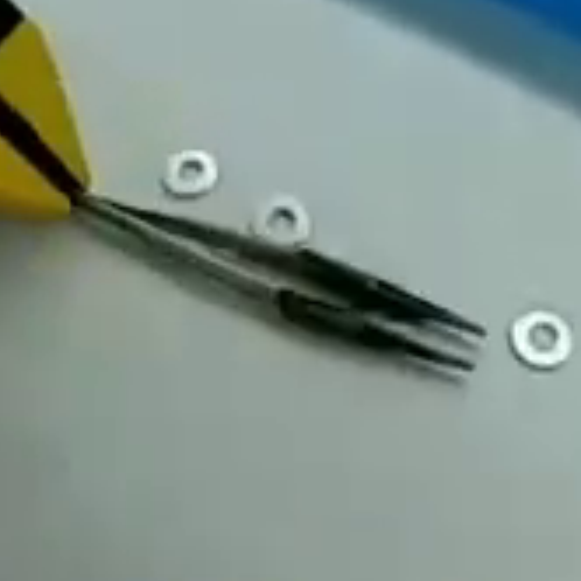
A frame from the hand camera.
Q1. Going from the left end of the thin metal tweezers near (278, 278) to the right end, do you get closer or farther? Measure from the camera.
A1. closer

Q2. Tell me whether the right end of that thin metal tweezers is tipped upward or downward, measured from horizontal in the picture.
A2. down

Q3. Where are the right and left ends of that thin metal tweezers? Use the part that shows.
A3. (479, 351) and (79, 202)

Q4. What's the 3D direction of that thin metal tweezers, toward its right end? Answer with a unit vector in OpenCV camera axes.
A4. (0.90, 0.34, -0.26)

